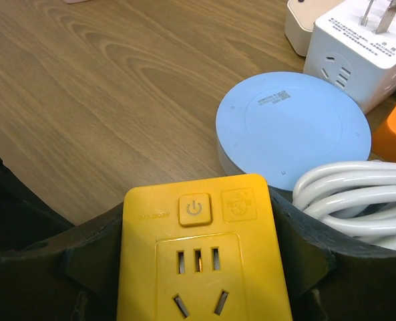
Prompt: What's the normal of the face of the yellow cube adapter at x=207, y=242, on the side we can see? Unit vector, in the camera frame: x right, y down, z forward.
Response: [-0.14, -0.49, -0.86]

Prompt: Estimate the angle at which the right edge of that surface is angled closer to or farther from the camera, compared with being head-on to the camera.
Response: Closer by 7°.

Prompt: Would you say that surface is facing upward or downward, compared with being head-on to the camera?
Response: Up.

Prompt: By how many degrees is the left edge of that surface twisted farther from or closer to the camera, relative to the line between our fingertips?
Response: Farther by 4°.

